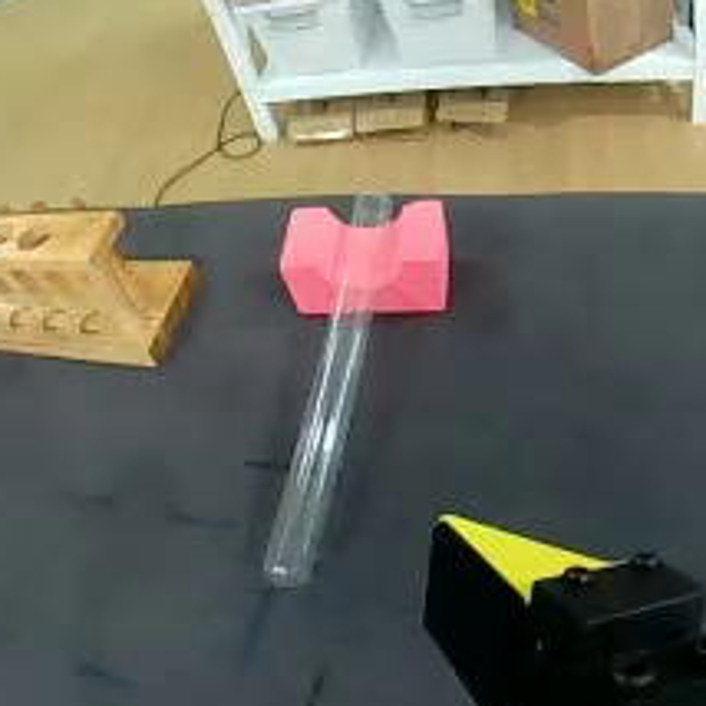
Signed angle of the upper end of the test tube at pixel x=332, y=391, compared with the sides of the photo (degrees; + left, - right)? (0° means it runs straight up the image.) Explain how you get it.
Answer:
Ends: upper x=368, y=191; lower x=286, y=588
Result: -12
